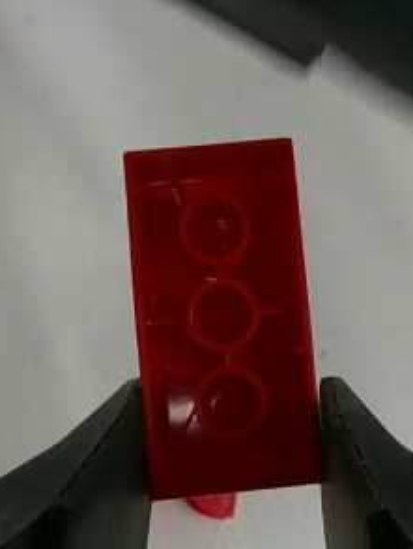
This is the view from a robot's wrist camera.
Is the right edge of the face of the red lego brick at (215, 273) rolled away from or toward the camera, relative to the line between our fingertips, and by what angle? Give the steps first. Normal (right, down, forward): [-0.09, -0.21, -0.97]
Line between the fingertips: [1.00, -0.01, -0.09]
Result: 0 degrees
